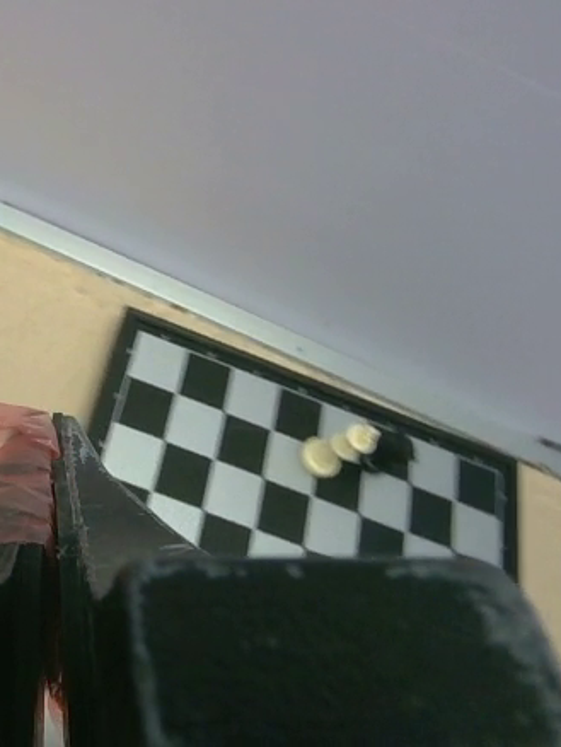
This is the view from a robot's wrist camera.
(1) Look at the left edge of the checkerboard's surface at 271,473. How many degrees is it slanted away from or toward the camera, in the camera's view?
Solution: Toward the camera by 29 degrees
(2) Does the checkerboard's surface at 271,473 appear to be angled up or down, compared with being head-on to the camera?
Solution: Up
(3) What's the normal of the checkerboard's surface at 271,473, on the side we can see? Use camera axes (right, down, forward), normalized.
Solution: (0.48, -0.38, -0.79)
